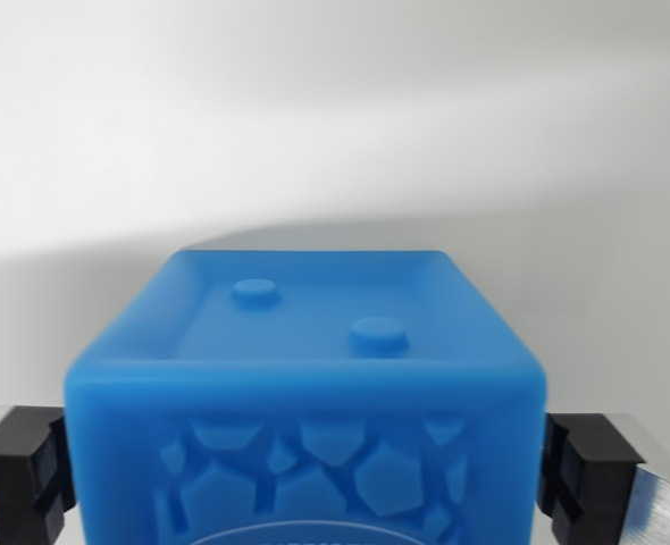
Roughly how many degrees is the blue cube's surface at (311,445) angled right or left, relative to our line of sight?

1° right

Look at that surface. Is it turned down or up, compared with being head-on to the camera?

Down

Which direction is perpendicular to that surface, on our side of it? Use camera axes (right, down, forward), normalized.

x=0.05, y=0.31, z=-0.95

